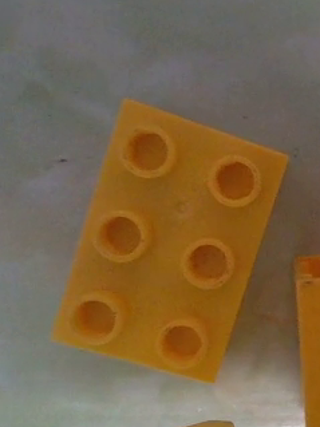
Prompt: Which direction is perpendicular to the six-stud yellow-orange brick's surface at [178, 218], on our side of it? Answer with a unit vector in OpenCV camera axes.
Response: x=-0.20, y=0.03, z=-0.98

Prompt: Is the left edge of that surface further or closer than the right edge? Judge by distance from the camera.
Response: Further.

